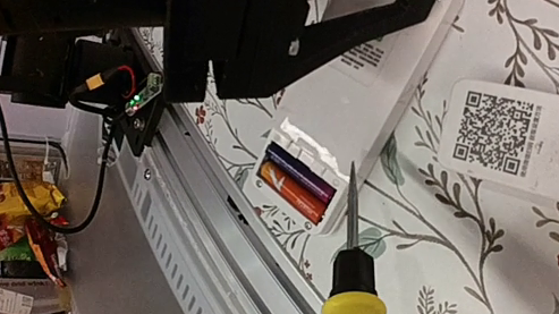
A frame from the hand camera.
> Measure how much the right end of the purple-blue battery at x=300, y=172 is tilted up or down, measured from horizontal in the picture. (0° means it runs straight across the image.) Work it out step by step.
Ends: right x=332, y=197; left x=267, y=147
Result: down by 38°
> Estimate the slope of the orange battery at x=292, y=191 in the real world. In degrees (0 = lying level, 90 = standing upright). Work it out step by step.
Ends: right x=322, y=217; left x=261, y=166
Axis, left to right (right, down, forward): (0.66, 0.53, -0.53)
Up: (-0.72, -0.05, -0.70)
Result: 8°
